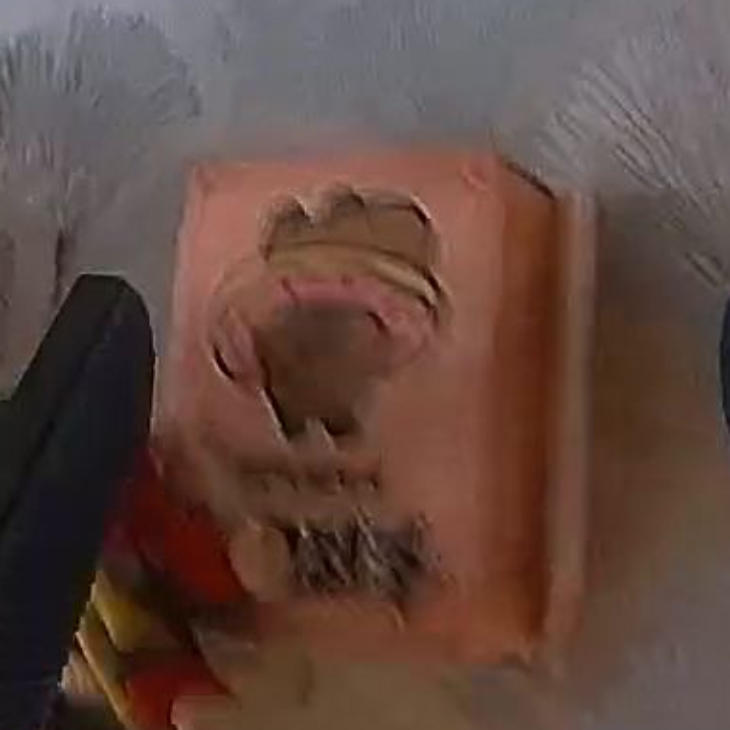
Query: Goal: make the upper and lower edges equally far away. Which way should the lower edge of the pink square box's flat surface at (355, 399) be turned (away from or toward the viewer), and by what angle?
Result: Turn it away from the viewer by 7 degrees
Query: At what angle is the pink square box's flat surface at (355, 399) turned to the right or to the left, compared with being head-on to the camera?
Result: To the left by 20 degrees
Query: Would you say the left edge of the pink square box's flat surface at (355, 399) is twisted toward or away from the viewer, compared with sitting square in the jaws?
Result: Away from the viewer
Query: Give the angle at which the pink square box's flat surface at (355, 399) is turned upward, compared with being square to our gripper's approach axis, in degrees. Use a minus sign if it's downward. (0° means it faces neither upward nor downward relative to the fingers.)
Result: 42
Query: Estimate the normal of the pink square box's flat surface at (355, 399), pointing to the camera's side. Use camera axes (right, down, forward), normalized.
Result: x=-0.33, y=-0.15, z=-0.93
